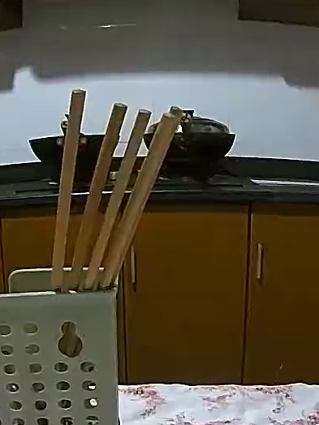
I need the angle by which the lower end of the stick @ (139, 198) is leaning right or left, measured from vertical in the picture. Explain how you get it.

Ends: lower (105, 288); upper (175, 108)
Result: Left by 21°

